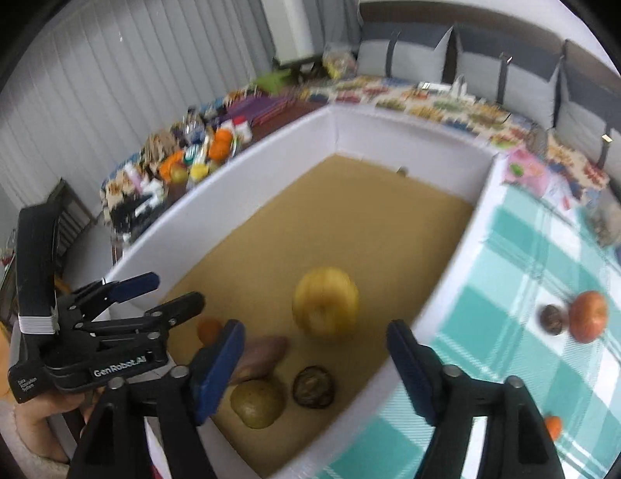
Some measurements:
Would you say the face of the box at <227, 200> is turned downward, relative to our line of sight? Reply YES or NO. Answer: YES
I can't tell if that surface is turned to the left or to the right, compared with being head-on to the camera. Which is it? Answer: To the right
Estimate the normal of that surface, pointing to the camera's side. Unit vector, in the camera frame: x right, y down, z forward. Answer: (0.71, 0.43, -0.56)
